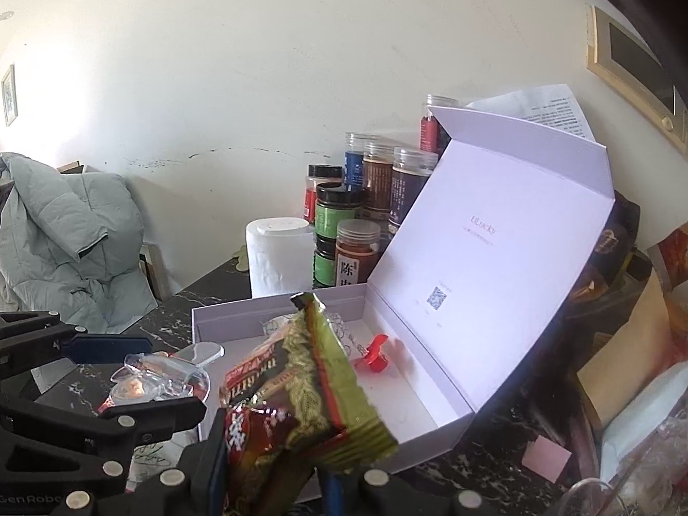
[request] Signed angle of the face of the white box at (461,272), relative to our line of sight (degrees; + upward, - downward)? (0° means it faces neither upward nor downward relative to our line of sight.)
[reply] 24
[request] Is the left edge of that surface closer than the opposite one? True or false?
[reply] false
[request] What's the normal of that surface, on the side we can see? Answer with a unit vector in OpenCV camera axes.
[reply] (-0.76, -0.35, -0.55)
